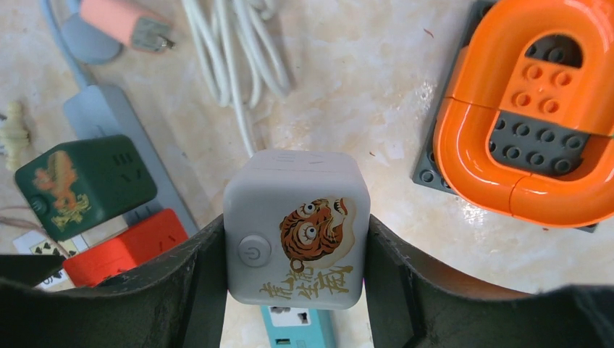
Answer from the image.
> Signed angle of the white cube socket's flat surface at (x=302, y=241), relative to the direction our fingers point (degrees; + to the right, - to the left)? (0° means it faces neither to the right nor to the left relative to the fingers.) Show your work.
Normal (right, down, forward): [0.00, 0.25, -0.97]
Fingers: [0.00, -0.76, 0.65]
Result: -1
